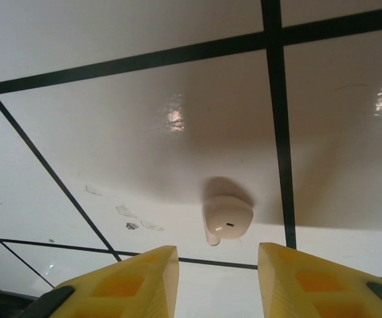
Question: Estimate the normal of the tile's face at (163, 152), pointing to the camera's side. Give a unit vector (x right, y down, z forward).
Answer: [-0.30, 0.62, -0.73]

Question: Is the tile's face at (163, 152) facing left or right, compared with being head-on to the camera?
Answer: left

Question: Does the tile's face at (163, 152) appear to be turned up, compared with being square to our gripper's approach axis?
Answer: no

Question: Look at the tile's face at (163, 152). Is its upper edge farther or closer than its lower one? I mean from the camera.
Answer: closer

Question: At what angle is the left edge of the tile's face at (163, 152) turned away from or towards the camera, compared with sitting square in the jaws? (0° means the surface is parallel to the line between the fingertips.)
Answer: away by 14 deg

